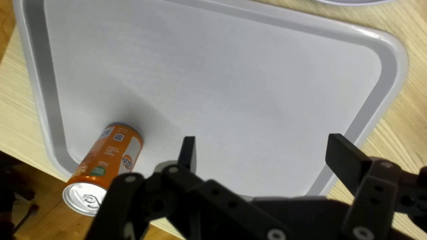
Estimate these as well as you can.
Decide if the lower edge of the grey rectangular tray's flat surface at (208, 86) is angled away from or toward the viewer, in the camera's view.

away

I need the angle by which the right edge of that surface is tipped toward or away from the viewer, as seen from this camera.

5 degrees toward

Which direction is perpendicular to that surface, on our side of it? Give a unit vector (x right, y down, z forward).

x=-0.05, y=0.55, z=-0.83

